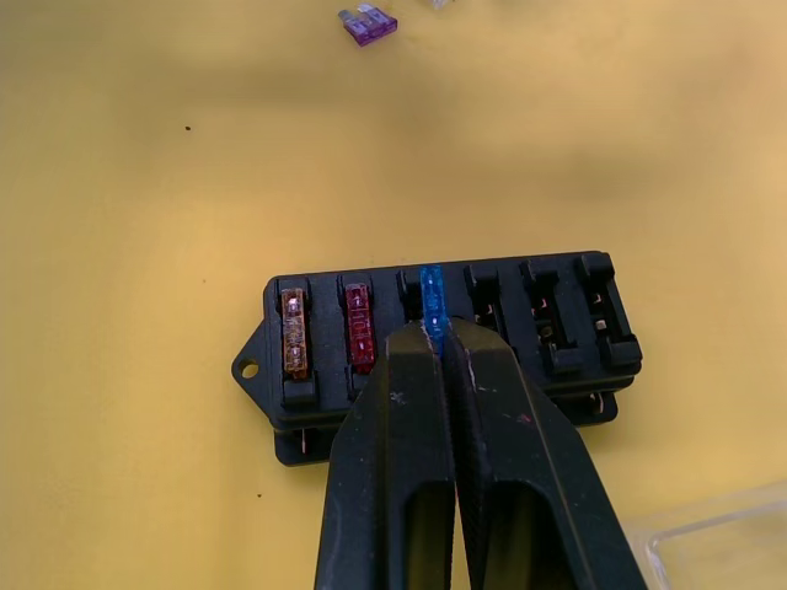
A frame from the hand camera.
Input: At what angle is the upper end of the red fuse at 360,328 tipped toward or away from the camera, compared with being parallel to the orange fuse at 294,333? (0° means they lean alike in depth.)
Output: Toward the camera by 7°
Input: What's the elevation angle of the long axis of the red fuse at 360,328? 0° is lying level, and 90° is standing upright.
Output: 1°
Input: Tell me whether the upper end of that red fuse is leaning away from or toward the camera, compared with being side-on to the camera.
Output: Away from the camera
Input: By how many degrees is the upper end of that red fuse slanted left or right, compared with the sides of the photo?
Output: Left by 6°
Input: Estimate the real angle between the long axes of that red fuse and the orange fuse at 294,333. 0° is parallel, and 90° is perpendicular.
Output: 7°
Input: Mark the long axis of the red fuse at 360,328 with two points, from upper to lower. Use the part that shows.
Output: 356,283 and 365,373
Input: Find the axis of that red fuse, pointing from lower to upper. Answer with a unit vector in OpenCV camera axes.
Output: (-0.12, -0.91, 0.39)
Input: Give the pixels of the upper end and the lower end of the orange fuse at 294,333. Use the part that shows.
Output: 291,288 and 297,378
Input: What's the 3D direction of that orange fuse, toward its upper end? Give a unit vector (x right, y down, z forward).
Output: (-0.16, -0.85, 0.50)
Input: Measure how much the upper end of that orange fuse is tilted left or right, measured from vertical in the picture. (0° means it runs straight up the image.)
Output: Left by 4°
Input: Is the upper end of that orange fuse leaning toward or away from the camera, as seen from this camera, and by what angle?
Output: Away from the camera by 27°
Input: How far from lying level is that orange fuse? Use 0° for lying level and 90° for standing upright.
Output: 9°
